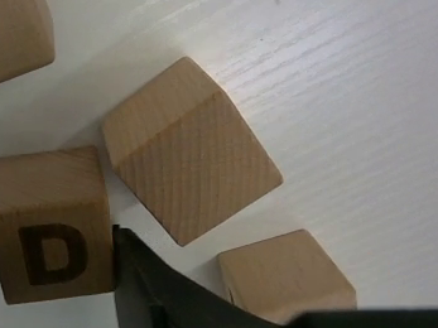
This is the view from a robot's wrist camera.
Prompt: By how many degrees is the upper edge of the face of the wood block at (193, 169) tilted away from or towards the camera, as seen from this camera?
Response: 27 degrees towards the camera

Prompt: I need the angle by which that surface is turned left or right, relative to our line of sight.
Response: 16 degrees right

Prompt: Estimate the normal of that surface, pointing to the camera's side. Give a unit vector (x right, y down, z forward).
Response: x=0.29, y=0.43, z=-0.86

